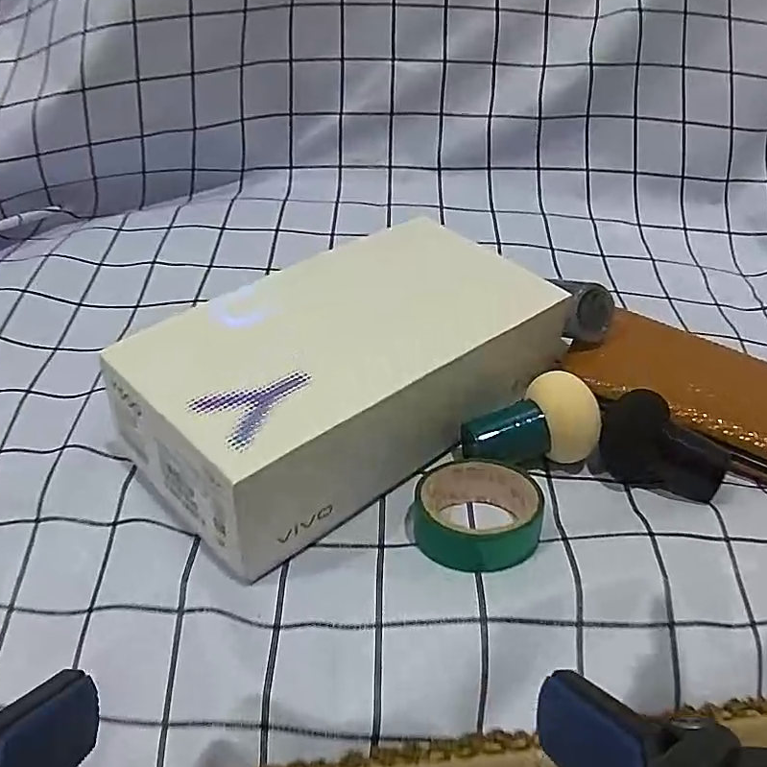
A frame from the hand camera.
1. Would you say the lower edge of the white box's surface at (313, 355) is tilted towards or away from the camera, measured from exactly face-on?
towards the camera
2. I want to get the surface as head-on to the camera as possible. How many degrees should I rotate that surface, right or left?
turn it left by 1°
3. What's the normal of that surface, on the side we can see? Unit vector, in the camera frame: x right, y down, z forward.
(0.07, -0.77, -0.63)
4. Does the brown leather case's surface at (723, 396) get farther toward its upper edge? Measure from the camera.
yes
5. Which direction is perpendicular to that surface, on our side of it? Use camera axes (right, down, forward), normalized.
(0.03, -0.76, -0.65)
